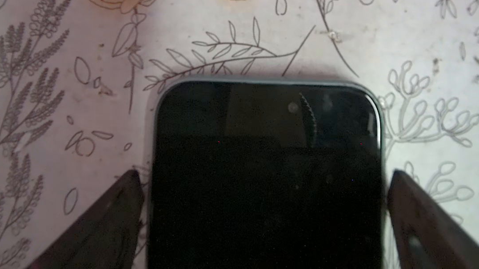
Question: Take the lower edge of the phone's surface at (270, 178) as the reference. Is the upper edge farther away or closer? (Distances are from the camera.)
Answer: closer

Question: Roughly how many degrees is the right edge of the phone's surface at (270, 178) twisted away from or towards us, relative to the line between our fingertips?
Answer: 0 deg

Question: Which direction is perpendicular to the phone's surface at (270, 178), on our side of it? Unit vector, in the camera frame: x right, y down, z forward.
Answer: (-0.07, 0.30, -0.95)

